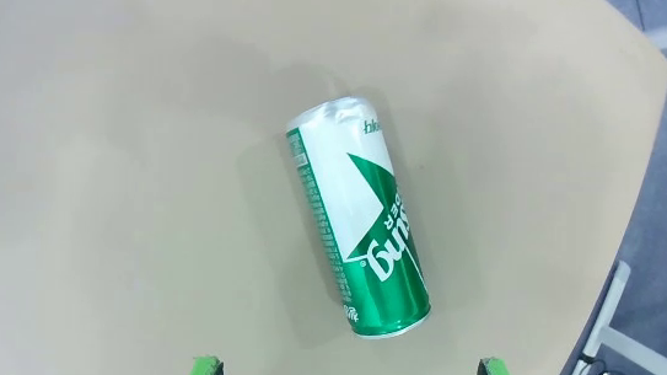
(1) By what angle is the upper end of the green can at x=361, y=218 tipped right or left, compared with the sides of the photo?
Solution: 15 deg left
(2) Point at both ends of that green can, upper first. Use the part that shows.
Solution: x=328, y=101 and x=392, y=336
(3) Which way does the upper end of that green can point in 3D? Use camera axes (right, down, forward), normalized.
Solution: (-0.27, -0.96, -0.03)
